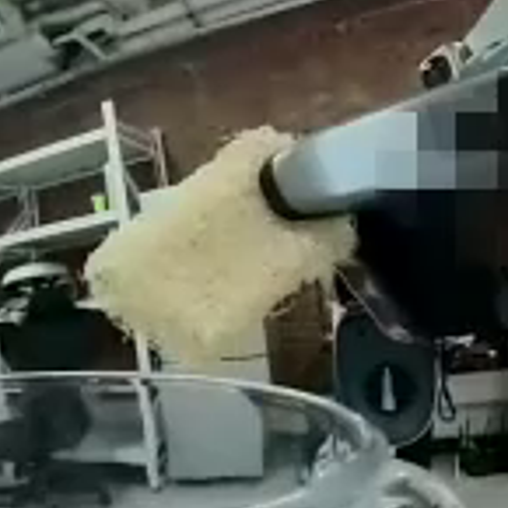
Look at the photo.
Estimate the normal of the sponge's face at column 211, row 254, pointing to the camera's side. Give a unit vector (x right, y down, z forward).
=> x=0.48, y=-0.30, z=-0.82
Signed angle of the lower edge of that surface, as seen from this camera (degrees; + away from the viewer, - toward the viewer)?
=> -19
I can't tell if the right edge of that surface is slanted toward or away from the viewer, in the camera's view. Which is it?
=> away
